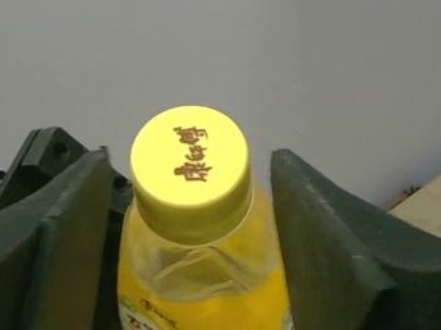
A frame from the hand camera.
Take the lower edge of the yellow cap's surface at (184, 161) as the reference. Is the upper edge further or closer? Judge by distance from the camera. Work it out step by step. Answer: Normal (right, down, forward): x=-0.04, y=-0.43, z=-0.90
Result: further
